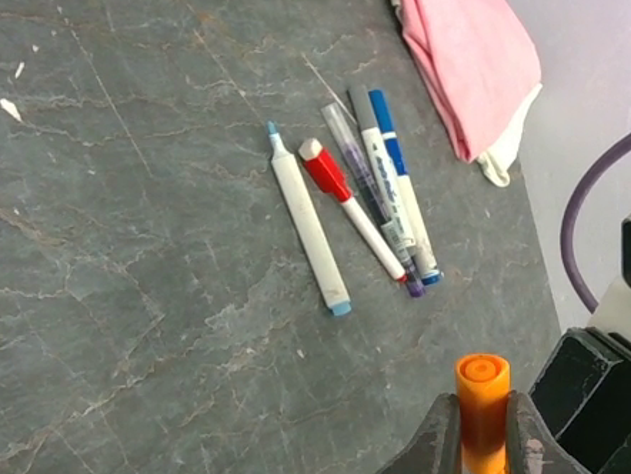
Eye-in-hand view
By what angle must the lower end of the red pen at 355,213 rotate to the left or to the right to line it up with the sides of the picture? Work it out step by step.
Ends: lower 402,280; upper 304,141
Result: turn it to the left by 35°
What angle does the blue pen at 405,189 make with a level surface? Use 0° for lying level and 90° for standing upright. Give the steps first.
Ends: upper 376,88; lower 433,283
Axis, lower to upper (right, down, forward): x=-0.27, y=-0.95, z=0.13
Up: x=0.76, y=-0.29, z=-0.59
Result: 0°
